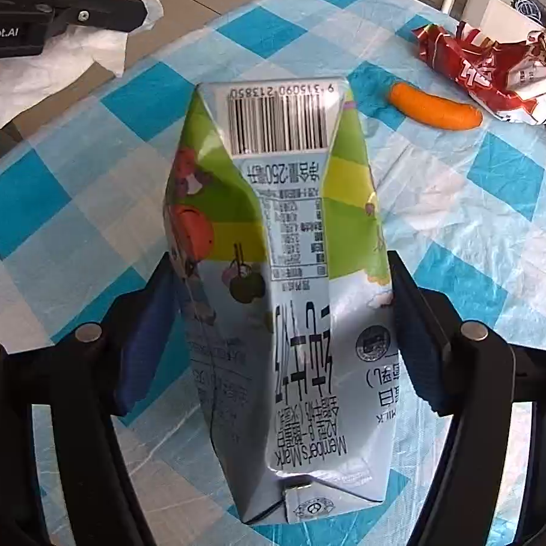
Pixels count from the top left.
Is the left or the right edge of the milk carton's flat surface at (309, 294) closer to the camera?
The left edge
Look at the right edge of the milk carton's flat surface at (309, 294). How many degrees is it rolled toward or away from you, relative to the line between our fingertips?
Away from me by 13 degrees
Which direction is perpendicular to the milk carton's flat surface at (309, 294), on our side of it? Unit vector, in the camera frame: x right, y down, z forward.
x=0.20, y=-0.03, z=-0.98
